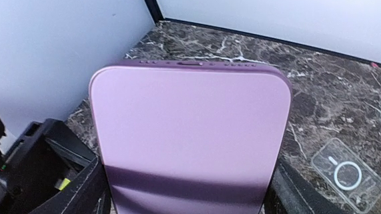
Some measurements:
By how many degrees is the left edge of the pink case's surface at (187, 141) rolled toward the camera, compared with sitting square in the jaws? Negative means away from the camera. -3
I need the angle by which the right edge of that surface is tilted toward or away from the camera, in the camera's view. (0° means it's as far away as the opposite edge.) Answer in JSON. {"direction": "toward", "degrees": 4}
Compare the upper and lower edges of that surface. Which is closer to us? The upper edge.
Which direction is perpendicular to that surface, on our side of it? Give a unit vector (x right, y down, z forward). x=-0.05, y=0.43, z=-0.90
